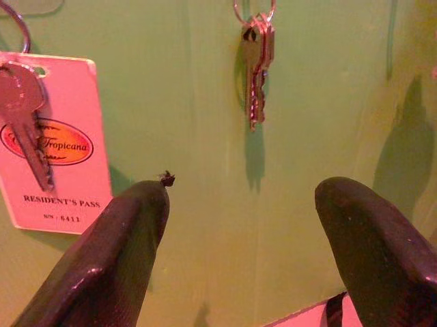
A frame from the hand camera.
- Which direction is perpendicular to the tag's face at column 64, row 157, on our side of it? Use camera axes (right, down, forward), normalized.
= (0.03, 0.46, -0.89)
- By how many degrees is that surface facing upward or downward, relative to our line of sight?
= downward by 29°
